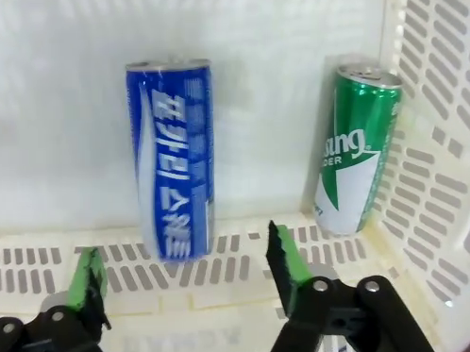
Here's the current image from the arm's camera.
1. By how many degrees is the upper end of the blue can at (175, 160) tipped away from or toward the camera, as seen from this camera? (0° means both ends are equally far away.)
Toward by 28°
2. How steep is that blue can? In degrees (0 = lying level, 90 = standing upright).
5°
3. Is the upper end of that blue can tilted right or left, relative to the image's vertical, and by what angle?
Left by 3°
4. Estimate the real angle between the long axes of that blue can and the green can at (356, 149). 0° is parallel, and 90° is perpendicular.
2°
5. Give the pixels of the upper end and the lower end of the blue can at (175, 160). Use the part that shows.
(170, 60) and (180, 260)
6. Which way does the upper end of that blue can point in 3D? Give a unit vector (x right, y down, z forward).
(0.03, -0.88, -0.47)
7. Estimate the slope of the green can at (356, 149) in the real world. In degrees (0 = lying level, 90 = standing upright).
3°
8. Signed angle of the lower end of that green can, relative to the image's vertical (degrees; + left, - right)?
11
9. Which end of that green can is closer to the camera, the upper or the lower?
Upper
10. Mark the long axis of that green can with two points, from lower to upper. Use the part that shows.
(336, 233) and (369, 64)
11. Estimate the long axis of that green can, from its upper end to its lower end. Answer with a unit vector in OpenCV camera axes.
(-0.04, 0.86, 0.51)
